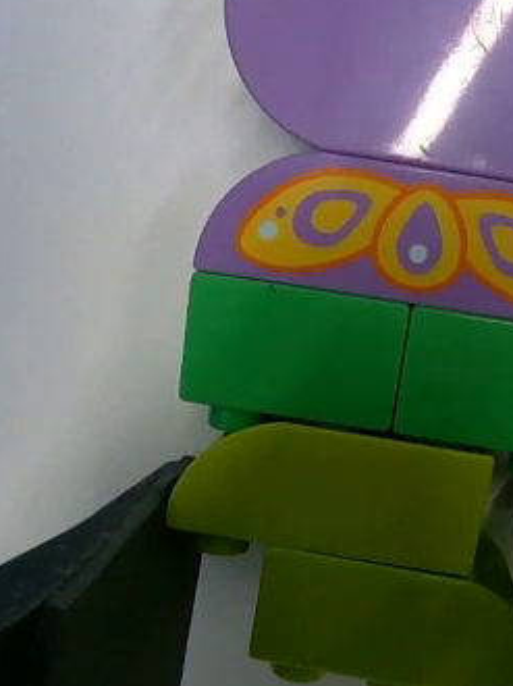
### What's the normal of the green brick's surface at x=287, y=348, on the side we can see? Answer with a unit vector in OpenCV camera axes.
[-0.20, 0.13, -0.97]

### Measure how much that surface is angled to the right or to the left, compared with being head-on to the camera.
10 deg to the left

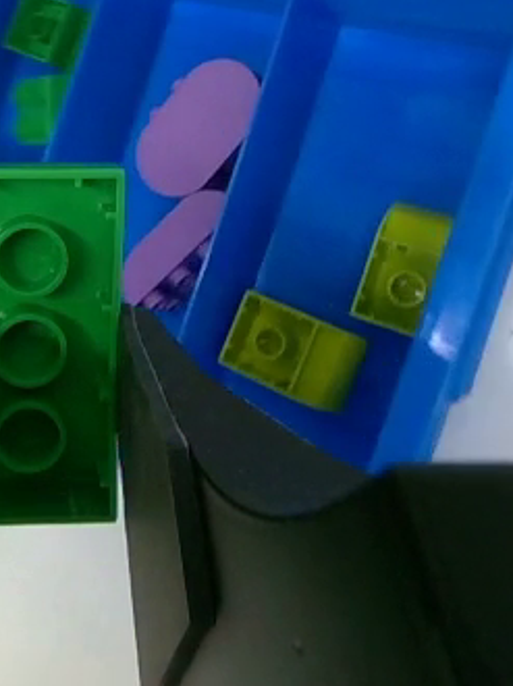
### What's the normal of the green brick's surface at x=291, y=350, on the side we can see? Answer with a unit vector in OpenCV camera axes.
[-0.25, -0.02, -0.97]

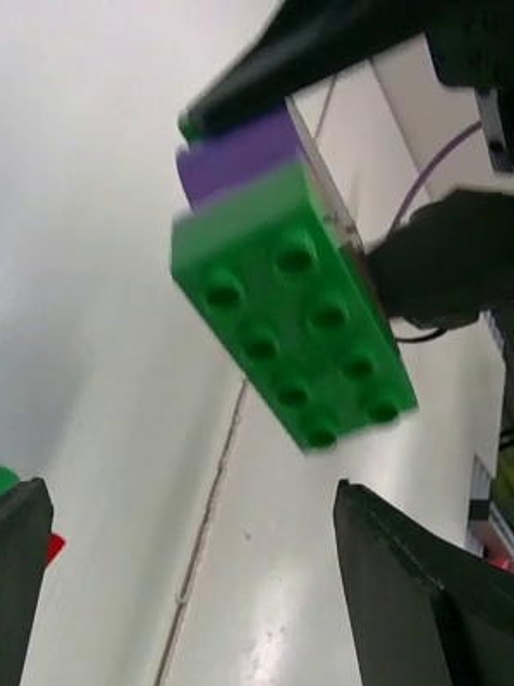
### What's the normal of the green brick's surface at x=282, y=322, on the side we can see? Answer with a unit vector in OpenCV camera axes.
[0.03, 0.59, -0.80]

